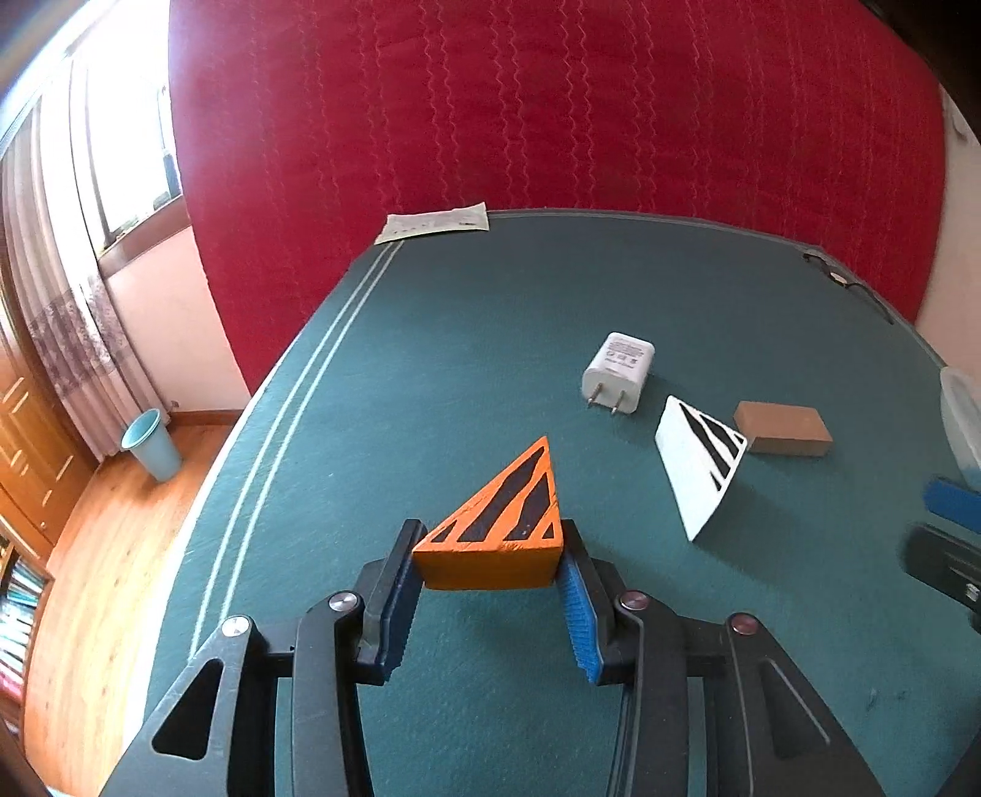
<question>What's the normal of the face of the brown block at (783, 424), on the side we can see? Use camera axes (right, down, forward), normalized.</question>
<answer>x=-0.10, y=-0.73, z=-0.67</answer>
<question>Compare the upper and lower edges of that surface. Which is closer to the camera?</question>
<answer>lower</answer>
